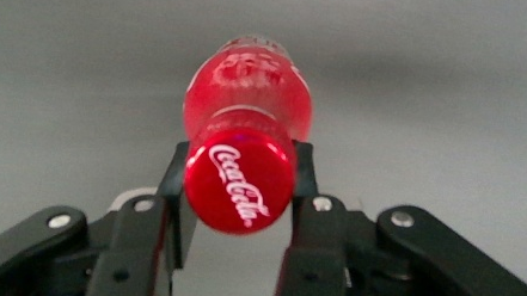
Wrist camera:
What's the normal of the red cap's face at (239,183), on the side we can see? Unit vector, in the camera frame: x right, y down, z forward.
[-0.06, 0.33, -0.94]

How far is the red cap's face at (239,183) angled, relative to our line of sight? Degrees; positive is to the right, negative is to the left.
-6

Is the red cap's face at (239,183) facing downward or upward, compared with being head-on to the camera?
Downward.

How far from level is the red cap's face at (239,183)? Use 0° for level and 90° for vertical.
9 deg.

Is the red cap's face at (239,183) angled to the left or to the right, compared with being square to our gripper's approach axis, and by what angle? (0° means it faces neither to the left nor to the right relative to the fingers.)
2 deg to the left.

